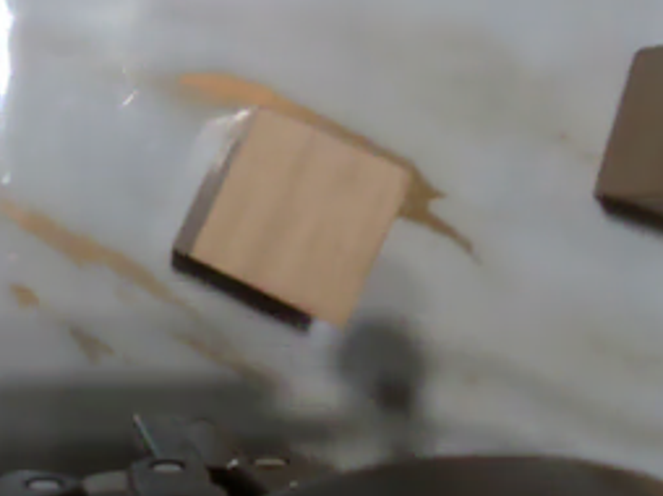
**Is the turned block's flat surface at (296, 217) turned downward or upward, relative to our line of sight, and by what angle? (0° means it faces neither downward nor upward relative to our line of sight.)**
1 deg downward

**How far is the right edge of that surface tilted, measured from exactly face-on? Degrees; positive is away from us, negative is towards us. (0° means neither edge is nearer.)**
11

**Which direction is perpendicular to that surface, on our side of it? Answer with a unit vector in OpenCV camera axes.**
(0.22, 0.04, -0.97)

